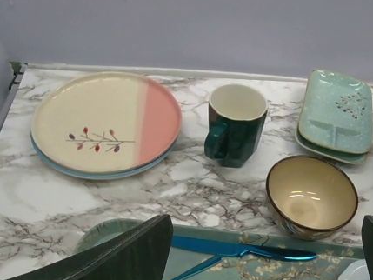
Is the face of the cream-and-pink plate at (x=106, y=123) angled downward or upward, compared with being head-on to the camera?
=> up
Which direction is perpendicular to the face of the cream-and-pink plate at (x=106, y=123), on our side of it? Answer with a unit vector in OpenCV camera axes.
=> (-0.02, -0.65, -0.76)
